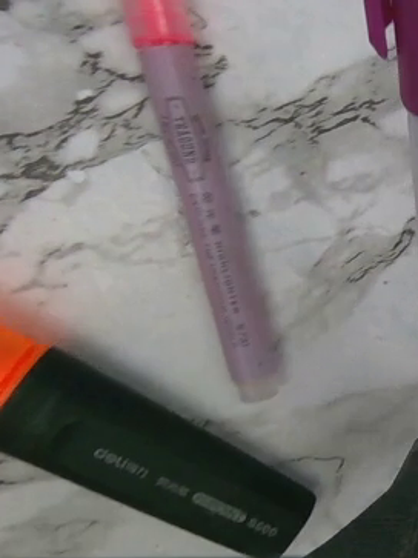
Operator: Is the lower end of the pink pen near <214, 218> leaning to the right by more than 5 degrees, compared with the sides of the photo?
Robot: Yes.
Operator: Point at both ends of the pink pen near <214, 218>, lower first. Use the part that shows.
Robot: <268, 398> and <148, 0>
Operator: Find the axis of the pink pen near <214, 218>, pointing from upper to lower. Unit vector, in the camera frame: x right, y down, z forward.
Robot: (0.25, 0.96, 0.13)
